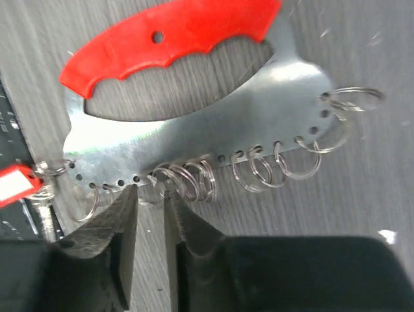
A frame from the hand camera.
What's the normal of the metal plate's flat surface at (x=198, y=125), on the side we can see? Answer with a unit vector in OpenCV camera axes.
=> [0.01, 0.27, -0.96]
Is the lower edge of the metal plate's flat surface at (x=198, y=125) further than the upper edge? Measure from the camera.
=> Yes
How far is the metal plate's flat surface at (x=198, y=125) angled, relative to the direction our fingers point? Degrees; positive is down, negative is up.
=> -33
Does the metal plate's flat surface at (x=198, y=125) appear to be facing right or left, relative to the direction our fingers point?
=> Left
